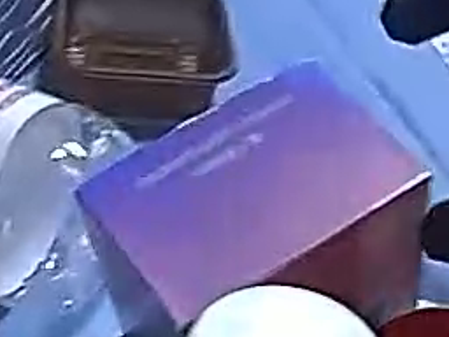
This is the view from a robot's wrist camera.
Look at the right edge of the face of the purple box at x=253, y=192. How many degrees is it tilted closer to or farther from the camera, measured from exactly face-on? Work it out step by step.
Normal (right, down, forward): (-0.07, -0.61, -0.79)
Result: 4° closer
